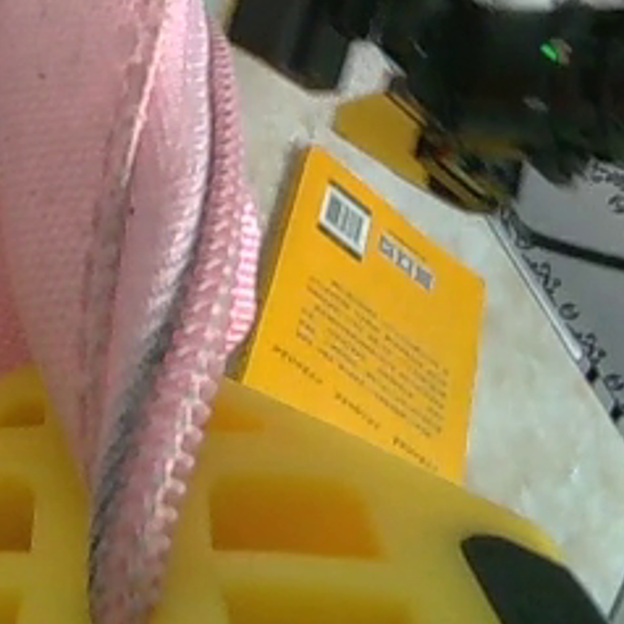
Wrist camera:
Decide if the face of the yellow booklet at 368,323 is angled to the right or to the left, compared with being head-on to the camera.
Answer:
right
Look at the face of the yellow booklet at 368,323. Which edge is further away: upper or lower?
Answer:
upper
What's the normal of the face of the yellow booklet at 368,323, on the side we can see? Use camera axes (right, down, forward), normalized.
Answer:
x=0.69, y=-0.30, z=-0.66
